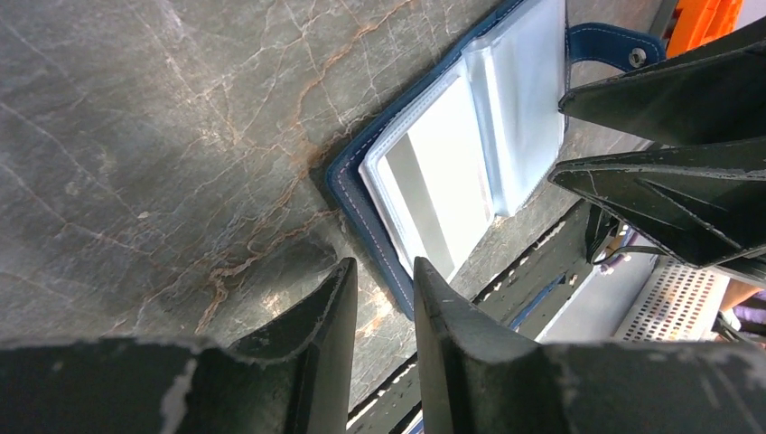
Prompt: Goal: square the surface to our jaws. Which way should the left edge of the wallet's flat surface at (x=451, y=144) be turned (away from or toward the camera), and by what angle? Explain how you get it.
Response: Normal (right, down, forward): x=0.67, y=0.32, z=-0.67
Line between the fingertips: x=1.00, y=-0.01, z=-0.01
Result: Turn it 43 deg away from the camera.

